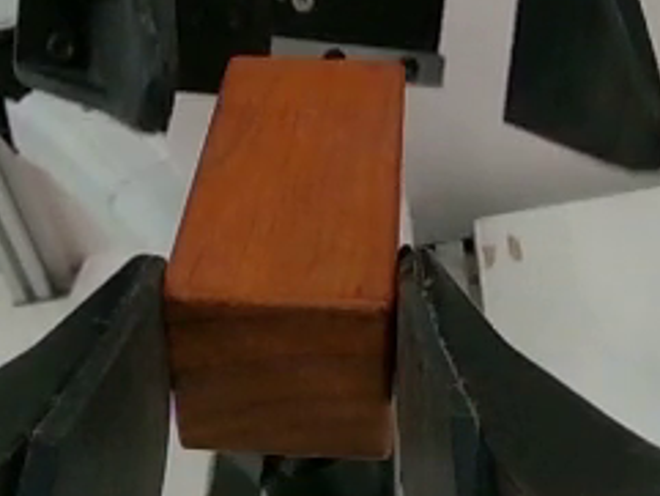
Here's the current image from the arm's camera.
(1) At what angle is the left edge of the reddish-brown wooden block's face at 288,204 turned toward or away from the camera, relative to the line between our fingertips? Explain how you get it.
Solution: Normal (right, down, forward): (-0.05, -0.78, -0.63)
Line between the fingertips: (1.00, -0.01, 0.00)
Result: 2° away from the camera
